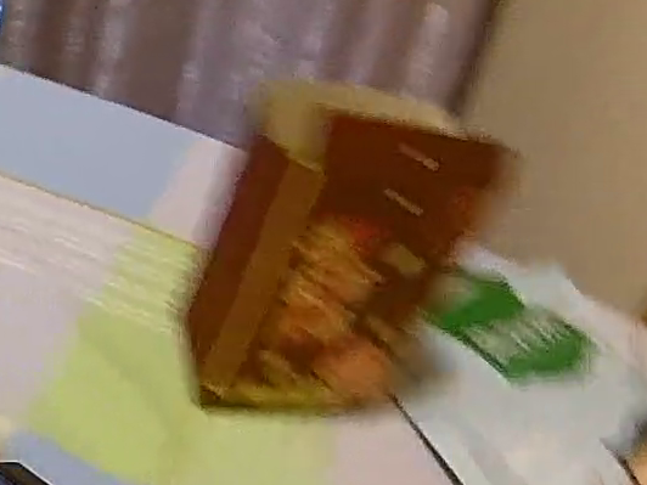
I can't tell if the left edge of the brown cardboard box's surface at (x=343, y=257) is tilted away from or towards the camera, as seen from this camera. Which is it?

Towards.

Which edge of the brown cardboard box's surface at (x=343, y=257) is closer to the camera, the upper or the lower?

Upper.

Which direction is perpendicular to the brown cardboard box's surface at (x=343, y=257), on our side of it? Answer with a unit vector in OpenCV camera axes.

[0.31, 0.65, -0.69]

